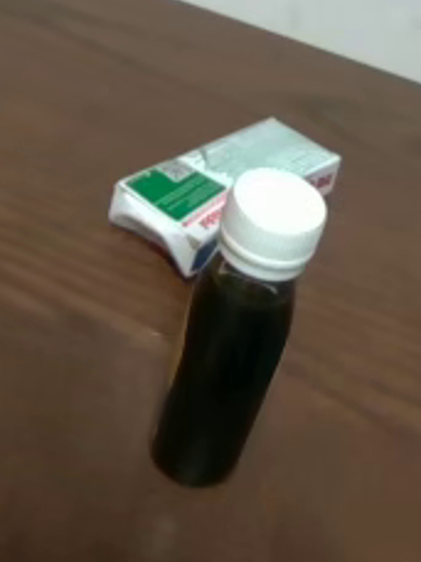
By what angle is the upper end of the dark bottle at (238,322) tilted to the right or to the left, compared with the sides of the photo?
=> right by 17 degrees
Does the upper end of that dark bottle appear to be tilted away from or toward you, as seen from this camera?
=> toward
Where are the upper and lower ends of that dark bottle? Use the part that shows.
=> (282,171) and (189,485)
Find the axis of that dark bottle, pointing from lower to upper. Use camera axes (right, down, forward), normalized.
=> x=0.22, y=-0.81, z=-0.54
